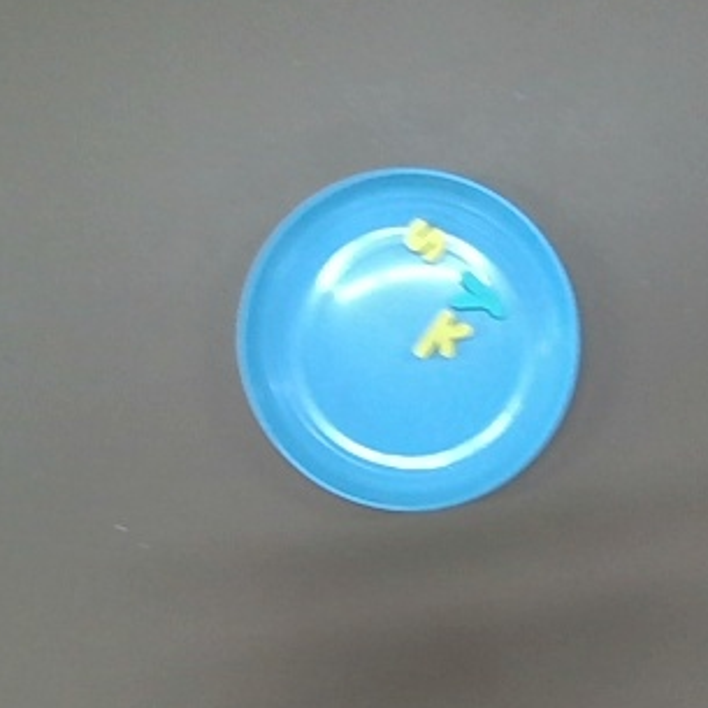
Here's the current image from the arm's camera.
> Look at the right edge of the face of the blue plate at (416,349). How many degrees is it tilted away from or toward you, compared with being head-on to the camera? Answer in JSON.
{"direction": "toward", "degrees": 3}
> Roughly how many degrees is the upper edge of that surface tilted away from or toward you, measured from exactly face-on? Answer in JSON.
{"direction": "toward", "degrees": 2}
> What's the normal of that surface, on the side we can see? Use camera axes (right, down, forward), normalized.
(-0.12, 0.04, -0.99)
